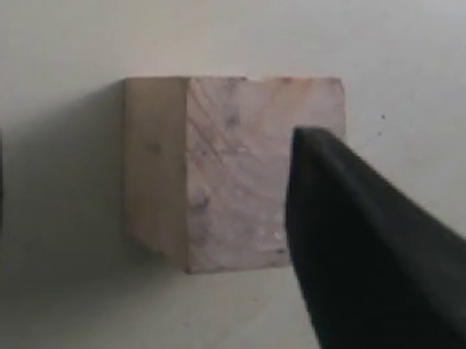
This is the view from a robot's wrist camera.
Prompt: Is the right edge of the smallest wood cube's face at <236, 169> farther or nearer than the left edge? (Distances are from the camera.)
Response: farther

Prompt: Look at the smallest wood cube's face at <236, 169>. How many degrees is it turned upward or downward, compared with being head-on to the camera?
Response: downward by 5 degrees

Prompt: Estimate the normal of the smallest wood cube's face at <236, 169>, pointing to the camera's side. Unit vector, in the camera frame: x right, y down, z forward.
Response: x=0.48, y=0.09, z=-0.87

